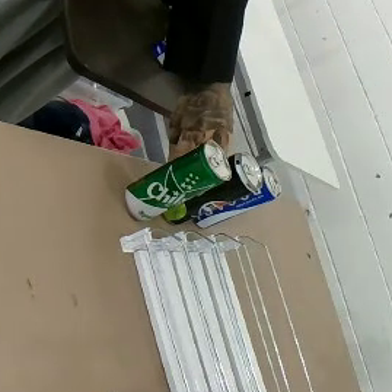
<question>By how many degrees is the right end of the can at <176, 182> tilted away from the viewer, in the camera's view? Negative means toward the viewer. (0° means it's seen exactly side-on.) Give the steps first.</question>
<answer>Ends: right <226, 158>; left <126, 206>
Axis, left to right (right, down, forward): (0.81, -0.36, -0.47)
Result: -29</answer>
